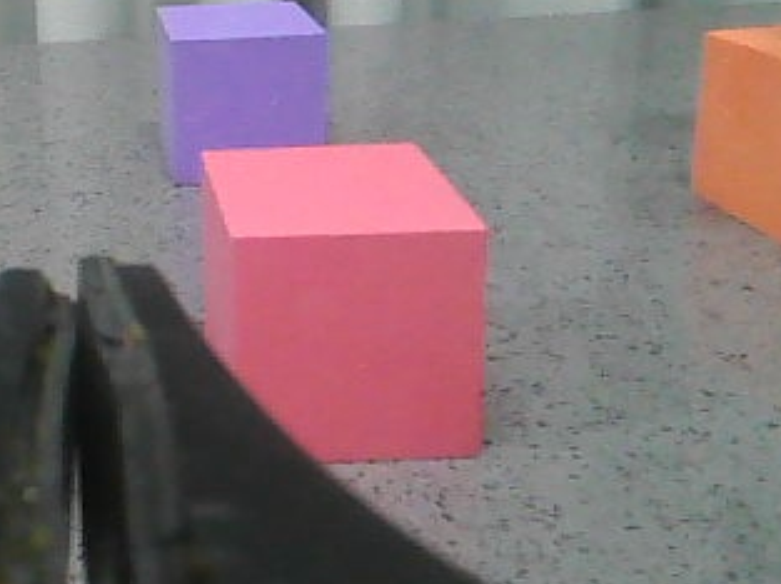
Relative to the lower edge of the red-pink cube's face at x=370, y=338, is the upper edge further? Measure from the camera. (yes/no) No.
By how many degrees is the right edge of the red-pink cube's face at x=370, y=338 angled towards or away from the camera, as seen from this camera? Away by 13°.
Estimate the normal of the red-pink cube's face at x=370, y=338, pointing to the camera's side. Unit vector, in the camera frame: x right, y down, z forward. [0.21, 0.45, -0.87]
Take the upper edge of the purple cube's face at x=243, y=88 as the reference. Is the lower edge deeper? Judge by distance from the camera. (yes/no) Yes.
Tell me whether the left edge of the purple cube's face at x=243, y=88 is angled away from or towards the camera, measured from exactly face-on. Towards.
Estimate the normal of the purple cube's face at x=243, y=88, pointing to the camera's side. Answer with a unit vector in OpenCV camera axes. [0.27, 0.44, -0.85]
